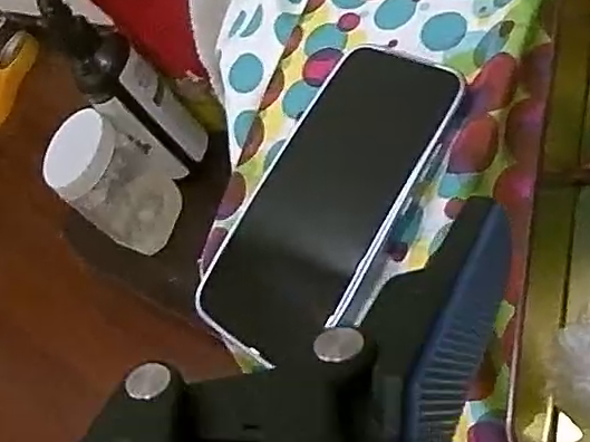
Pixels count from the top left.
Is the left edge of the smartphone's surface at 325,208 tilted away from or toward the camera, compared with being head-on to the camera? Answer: away
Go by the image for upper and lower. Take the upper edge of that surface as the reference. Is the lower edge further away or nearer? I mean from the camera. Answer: nearer
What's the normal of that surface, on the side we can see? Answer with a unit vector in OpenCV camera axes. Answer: (-0.52, -0.41, -0.74)
